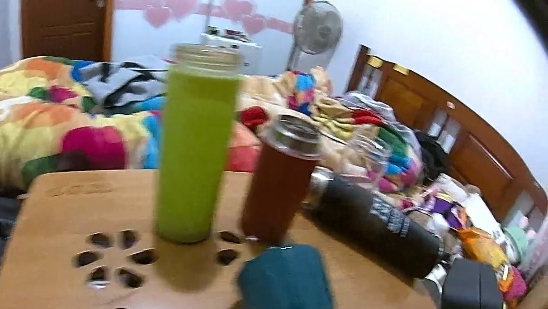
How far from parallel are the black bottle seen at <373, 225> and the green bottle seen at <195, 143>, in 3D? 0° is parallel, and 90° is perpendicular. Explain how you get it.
Ends: left <306, 186>; right <435, 269>
Axis, right to left (right, down, forward): [-0.89, -0.41, 0.19]
Other ends: upper <207, 45>; lower <184, 243>
Other axis, lower to upper: [0.26, -0.89, -0.38]
Result: 87°
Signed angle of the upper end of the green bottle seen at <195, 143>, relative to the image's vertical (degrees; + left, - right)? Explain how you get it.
Ends: upper <207, 45>; lower <184, 243>
Result: -7
